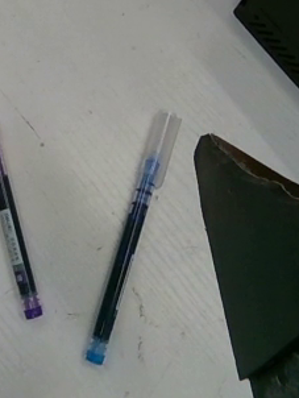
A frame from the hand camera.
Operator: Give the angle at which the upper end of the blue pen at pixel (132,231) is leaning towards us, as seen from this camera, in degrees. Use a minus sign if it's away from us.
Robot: -8
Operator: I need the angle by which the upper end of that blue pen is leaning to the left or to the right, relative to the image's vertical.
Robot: 18 deg right
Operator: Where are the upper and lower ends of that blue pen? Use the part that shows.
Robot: (170,113) and (91,362)
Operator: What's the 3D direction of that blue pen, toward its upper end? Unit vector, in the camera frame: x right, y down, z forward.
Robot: (0.30, -0.93, 0.21)
